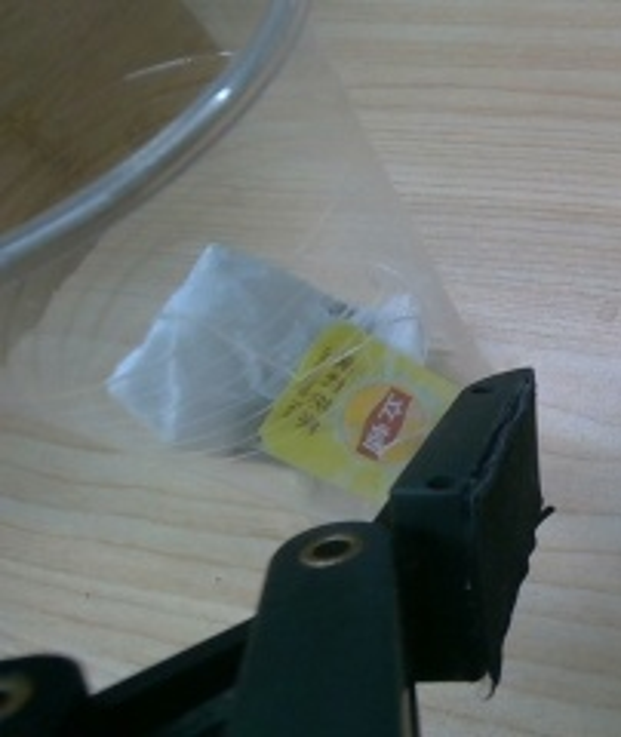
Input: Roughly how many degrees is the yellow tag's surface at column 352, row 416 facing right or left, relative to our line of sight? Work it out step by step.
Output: Normal (right, down, forward): (0.20, -0.01, -0.98)
Result: 15 deg right
